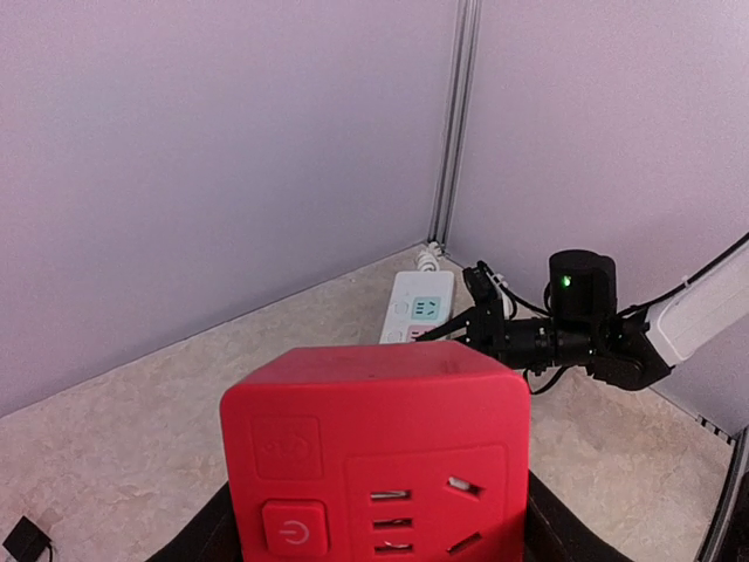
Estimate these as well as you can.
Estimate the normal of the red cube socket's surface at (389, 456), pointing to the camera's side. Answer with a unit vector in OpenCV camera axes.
(0.03, -0.08, -1.00)
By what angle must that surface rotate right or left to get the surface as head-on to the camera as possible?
turn it 4° left
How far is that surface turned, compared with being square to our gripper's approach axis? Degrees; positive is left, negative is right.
-3
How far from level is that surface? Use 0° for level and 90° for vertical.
50°
